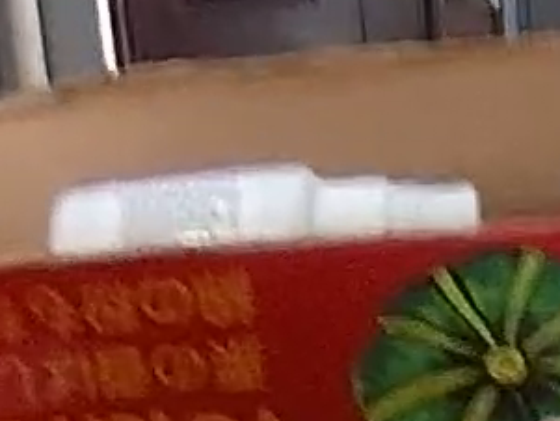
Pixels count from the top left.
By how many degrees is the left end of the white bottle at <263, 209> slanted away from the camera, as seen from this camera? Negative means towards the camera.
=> 6
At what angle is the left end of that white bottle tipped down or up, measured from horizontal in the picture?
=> Down by 3°.
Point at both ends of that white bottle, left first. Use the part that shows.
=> <48, 222> and <479, 203>
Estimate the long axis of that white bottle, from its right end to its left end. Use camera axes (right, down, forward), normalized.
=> [-1.00, 0.03, 0.09]
